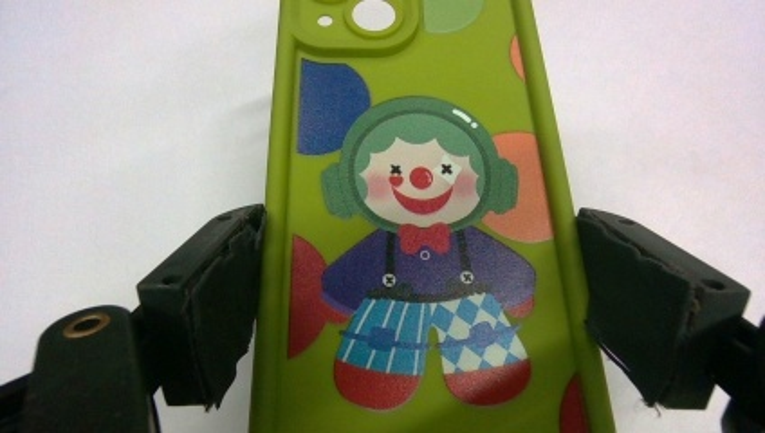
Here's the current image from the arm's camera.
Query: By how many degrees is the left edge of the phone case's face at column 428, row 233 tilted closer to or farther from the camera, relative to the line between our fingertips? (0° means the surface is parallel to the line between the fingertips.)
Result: Closer to the camera by 2 degrees
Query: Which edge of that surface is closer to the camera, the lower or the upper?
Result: The lower edge
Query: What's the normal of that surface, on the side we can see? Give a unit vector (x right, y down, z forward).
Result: x=0.03, y=-0.32, z=-0.95
